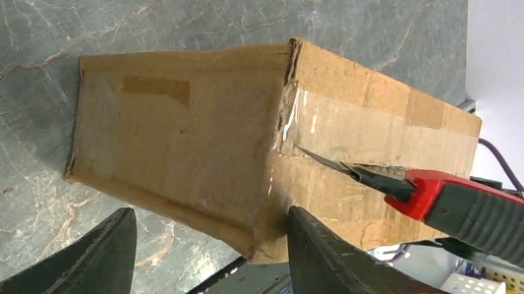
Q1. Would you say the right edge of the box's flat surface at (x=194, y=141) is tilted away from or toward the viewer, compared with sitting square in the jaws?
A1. Toward the viewer.

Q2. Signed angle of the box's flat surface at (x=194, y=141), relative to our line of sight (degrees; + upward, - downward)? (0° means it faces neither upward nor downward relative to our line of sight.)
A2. 7

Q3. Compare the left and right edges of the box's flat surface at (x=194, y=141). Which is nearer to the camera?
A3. The right edge.

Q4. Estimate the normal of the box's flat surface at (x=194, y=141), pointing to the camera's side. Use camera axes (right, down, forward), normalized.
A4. x=-0.68, y=-0.07, z=-0.73

